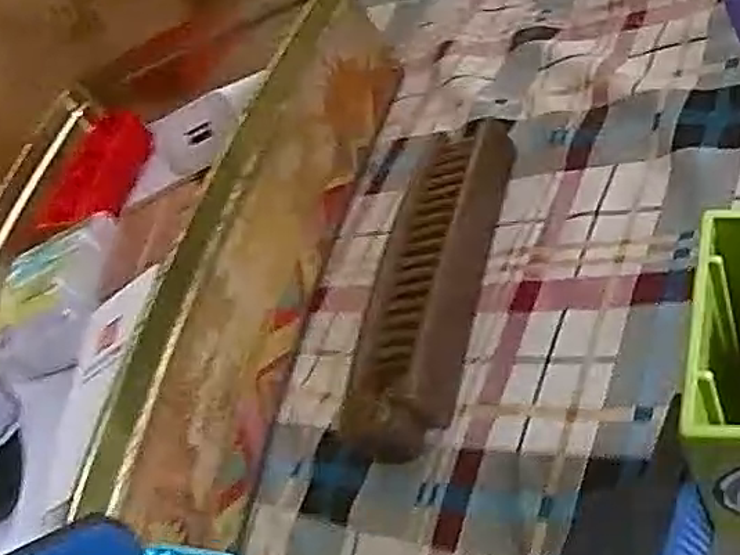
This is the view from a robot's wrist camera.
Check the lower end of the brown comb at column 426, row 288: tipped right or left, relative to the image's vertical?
Left.
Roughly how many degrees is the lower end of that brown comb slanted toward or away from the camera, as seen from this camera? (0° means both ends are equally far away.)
Toward the camera by 36°.
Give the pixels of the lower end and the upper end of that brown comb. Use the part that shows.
column 381, row 466 and column 483, row 112
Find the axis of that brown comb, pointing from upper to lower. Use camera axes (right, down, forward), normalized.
[-0.29, 0.78, -0.55]
